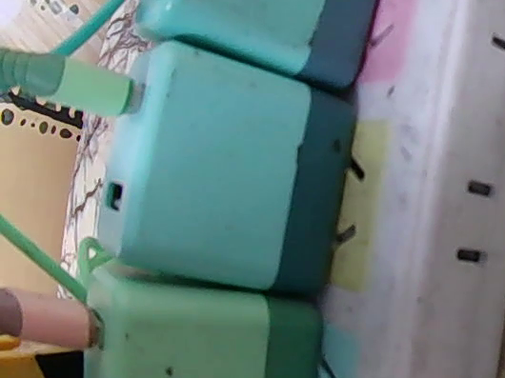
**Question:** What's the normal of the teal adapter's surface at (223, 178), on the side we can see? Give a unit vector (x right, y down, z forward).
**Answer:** (0.37, 0.07, -0.93)

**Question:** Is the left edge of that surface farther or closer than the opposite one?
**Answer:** closer

